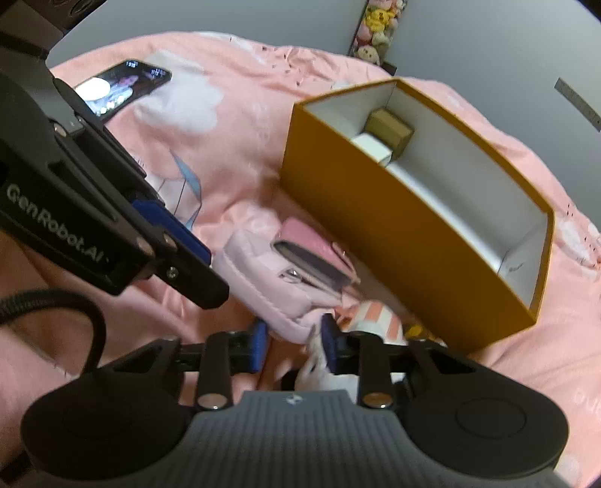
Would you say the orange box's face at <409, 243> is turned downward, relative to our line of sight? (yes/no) Yes
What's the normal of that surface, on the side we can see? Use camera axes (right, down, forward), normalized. [-0.70, 0.51, -0.50]
